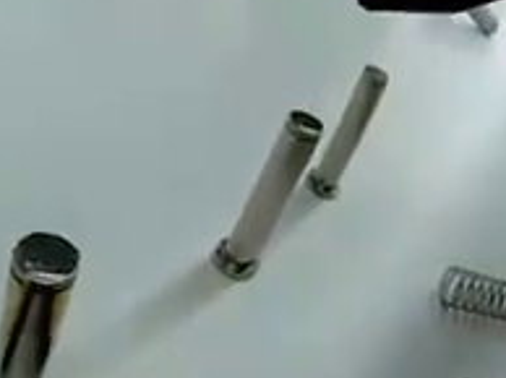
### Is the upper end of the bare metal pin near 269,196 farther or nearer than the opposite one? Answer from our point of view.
nearer

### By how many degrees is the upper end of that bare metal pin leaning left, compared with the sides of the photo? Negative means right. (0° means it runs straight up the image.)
-27

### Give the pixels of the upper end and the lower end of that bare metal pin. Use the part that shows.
308,114 and 227,275

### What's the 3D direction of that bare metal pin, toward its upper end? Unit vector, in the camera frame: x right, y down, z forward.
(0.36, -0.74, -0.57)

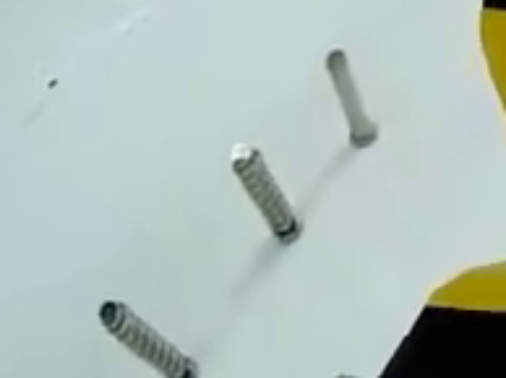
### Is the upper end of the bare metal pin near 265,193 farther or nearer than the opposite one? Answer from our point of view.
nearer

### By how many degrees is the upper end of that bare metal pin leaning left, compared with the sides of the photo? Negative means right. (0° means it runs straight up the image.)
32

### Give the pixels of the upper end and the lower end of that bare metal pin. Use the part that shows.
238,147 and 295,238

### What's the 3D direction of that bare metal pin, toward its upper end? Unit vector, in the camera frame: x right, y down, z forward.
(-0.40, -0.62, -0.68)

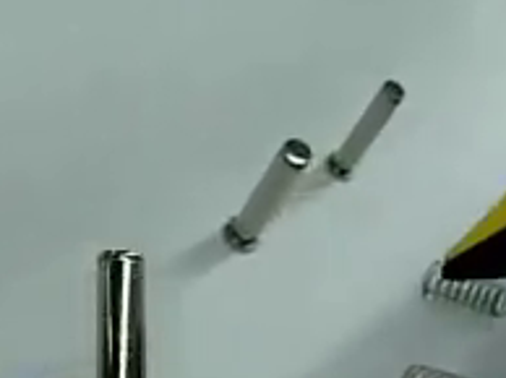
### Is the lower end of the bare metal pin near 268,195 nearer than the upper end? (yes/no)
no

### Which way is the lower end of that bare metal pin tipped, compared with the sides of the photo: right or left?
left

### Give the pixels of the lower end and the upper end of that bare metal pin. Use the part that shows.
232,248 and 303,142

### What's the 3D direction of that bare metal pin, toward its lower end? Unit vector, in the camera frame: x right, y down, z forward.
(-0.35, 0.57, 0.74)

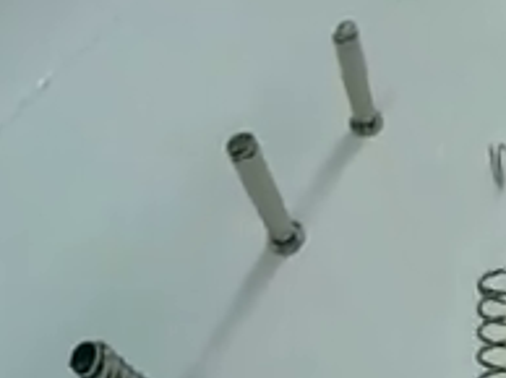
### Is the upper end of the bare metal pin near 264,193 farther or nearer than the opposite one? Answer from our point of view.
nearer

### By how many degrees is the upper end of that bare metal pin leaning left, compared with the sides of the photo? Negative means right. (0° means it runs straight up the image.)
26

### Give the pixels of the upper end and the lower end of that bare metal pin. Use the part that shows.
236,135 and 294,251

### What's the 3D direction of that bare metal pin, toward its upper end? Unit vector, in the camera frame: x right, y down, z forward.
(-0.34, -0.64, -0.68)

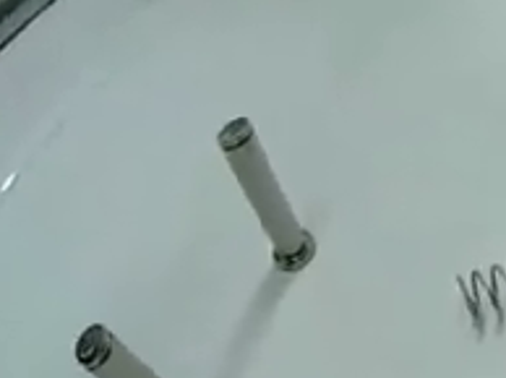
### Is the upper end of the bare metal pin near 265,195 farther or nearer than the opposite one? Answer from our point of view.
nearer

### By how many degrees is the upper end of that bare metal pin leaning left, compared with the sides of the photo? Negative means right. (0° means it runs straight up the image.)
27

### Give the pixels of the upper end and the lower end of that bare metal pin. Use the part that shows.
230,123 and 303,266

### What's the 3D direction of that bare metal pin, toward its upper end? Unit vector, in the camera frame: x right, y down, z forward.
(-0.40, -0.70, -0.59)

